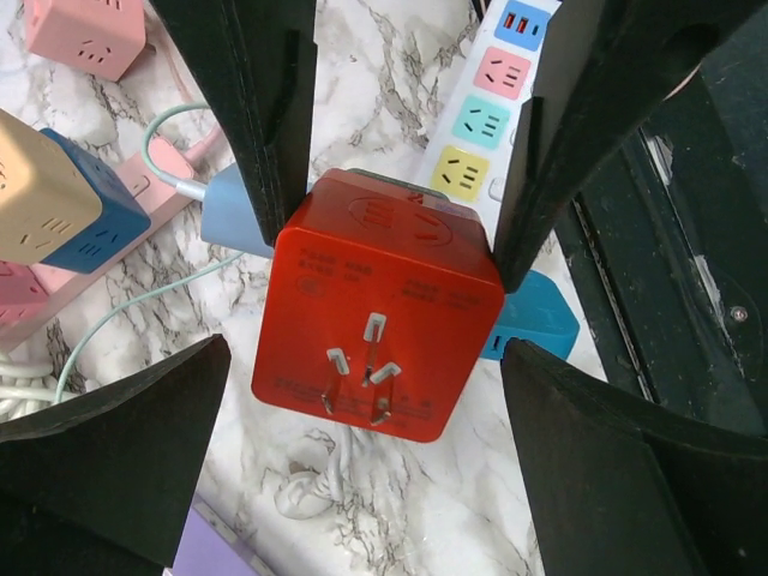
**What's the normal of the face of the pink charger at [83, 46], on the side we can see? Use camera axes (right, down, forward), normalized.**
[0.21, 0.95, -0.21]

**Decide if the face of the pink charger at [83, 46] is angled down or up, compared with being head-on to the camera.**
down

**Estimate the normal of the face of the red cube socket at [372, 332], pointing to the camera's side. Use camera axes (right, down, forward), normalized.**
[-0.06, 0.45, -0.89]

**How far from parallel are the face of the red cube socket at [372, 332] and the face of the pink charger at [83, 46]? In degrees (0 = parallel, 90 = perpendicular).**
53 degrees

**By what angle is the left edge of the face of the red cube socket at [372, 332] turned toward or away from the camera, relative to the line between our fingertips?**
away from the camera by 3 degrees

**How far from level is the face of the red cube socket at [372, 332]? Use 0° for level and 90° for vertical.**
36 degrees

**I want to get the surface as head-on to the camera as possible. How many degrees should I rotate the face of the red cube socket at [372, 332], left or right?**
turn it right by 6 degrees

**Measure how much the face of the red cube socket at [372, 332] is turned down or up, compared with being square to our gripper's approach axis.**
up by 23 degrees

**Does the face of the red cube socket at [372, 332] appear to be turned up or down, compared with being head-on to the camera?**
down

